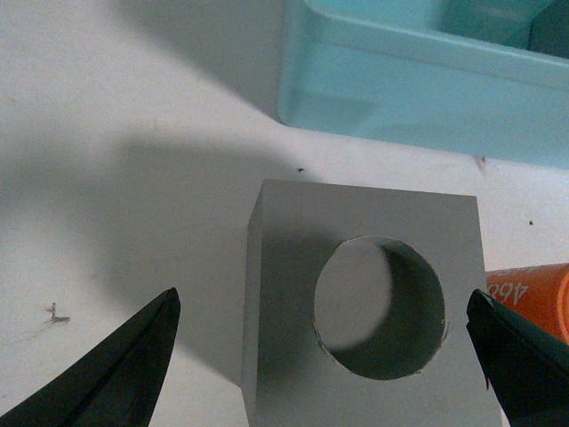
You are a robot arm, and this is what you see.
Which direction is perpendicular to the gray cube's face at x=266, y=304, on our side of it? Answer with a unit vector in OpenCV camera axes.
(0.17, -0.27, -0.95)

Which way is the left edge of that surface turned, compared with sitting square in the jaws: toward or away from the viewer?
Toward

